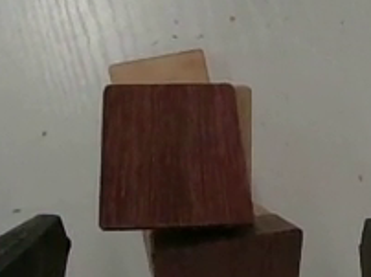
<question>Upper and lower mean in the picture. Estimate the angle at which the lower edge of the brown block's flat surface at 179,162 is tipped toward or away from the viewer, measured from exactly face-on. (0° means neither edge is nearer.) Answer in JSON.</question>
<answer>{"direction": "toward", "degrees": 36}</answer>
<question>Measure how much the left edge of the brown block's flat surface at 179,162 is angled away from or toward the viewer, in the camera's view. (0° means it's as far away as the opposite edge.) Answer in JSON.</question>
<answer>{"direction": "toward", "degrees": 4}</answer>
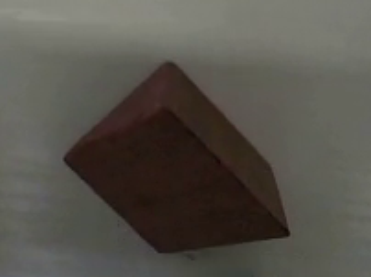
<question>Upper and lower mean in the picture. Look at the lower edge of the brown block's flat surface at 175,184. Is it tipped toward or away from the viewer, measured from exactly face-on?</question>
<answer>away</answer>
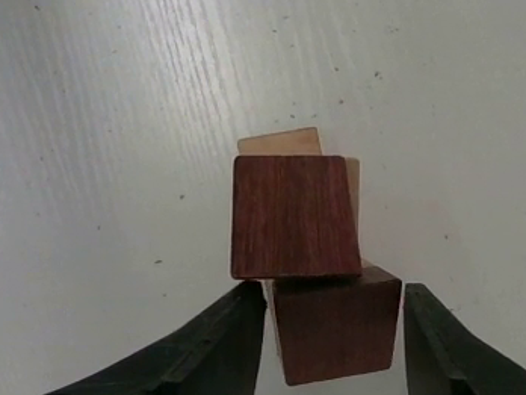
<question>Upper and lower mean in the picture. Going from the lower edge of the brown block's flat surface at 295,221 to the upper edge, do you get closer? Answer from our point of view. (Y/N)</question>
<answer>N</answer>
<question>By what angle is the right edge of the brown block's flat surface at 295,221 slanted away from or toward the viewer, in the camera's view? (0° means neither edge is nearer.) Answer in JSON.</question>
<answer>{"direction": "away", "degrees": 6}</answer>
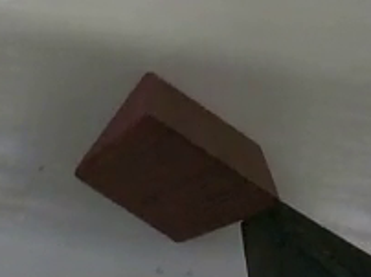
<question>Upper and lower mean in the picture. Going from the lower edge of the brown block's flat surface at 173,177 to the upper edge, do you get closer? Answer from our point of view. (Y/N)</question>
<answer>Y</answer>
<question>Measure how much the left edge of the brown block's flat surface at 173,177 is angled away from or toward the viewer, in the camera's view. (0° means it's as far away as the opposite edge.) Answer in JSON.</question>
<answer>{"direction": "away", "degrees": 8}</answer>
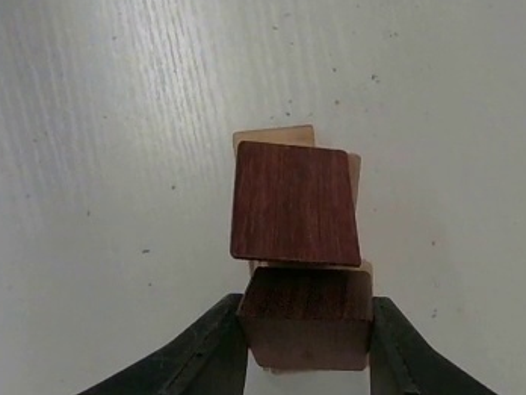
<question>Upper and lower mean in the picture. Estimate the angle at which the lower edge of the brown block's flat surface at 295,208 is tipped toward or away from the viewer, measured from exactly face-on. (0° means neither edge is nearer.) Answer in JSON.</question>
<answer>{"direction": "toward", "degrees": 32}</answer>
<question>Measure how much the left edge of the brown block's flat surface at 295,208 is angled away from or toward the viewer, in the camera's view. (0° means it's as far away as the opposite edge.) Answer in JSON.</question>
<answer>{"direction": "toward", "degrees": 8}</answer>
